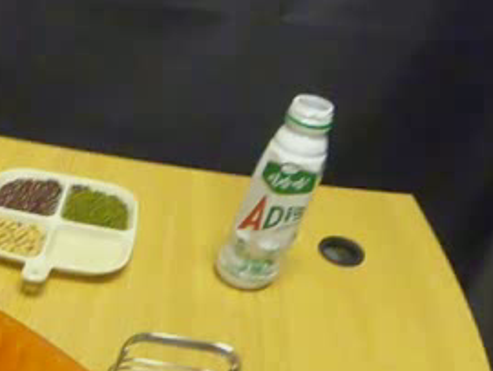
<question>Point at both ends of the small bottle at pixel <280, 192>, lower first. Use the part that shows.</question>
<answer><238, 289> and <313, 93></answer>
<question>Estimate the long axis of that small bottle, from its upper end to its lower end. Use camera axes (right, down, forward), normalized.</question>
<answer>[-0.27, 0.88, 0.38]</answer>
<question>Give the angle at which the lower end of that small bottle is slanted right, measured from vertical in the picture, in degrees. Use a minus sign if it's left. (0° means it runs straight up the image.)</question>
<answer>-21</answer>
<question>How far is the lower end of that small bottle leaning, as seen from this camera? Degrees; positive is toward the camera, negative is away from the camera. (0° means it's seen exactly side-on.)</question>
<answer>-23</answer>
